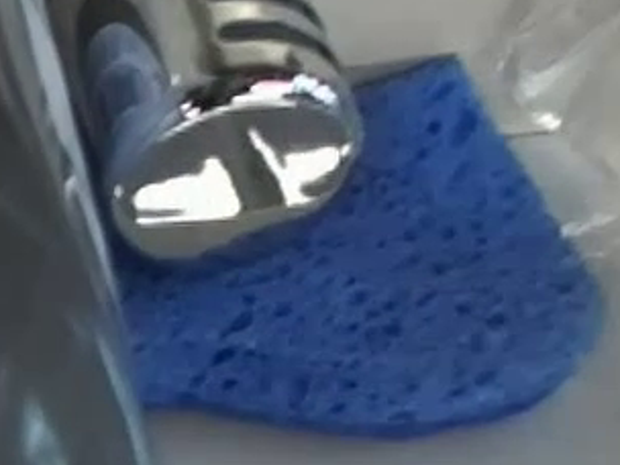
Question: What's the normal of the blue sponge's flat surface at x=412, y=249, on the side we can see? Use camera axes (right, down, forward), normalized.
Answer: [0.25, -0.70, -0.67]

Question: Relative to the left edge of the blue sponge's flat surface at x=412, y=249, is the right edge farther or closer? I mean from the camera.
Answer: farther

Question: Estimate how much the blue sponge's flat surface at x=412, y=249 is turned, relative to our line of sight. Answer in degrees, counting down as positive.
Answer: -46

